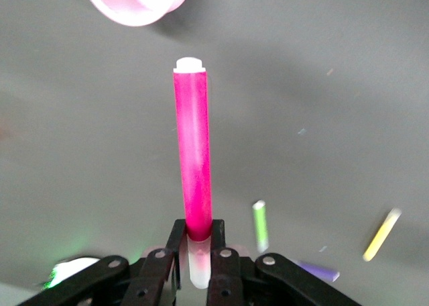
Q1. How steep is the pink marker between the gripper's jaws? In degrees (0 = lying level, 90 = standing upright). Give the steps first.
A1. Ends: lower (201, 288); upper (188, 57)
Axis, upper to lower (right, down, forward): x=0.02, y=0.93, z=0.37
Up: x=-0.08, y=0.55, z=-0.83
Result: 11 deg

